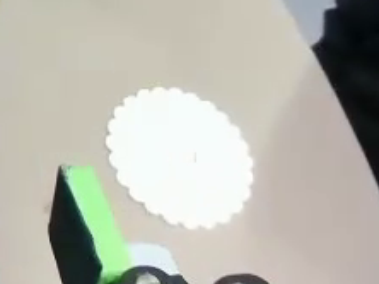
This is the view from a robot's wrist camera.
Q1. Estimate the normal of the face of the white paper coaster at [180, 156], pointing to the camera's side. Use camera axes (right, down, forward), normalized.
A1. (0.42, -0.57, -0.71)

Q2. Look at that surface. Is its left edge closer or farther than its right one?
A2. closer

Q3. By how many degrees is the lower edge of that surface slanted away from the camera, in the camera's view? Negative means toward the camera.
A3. -37

